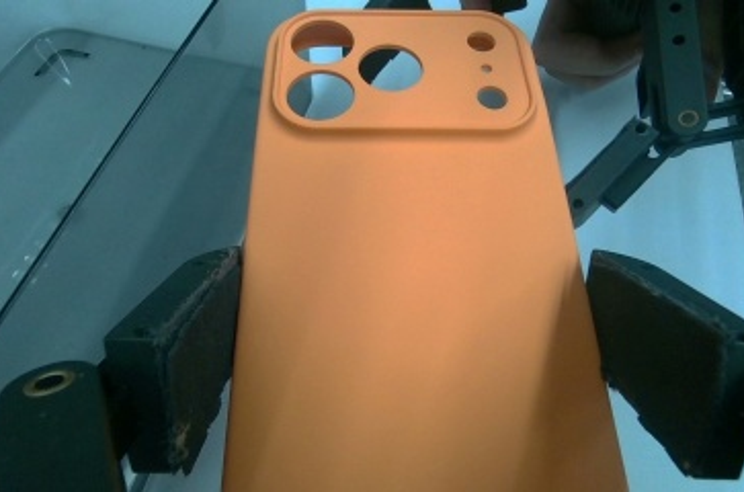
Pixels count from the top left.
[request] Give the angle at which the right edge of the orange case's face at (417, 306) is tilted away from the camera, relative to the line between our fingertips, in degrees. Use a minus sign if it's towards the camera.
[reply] 2
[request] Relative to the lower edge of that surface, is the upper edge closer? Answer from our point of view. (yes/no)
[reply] No
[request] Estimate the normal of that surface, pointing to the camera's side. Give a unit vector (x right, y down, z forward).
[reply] (0.04, -0.38, -0.92)
